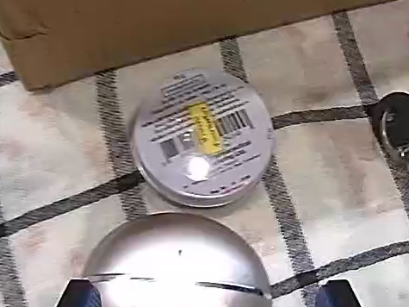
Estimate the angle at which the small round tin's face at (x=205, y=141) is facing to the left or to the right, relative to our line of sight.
Right by 6°.
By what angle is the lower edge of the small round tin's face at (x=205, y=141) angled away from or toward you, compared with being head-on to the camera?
Toward by 17°.
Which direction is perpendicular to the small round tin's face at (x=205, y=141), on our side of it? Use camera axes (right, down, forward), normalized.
x=0.09, y=-0.27, z=-0.96
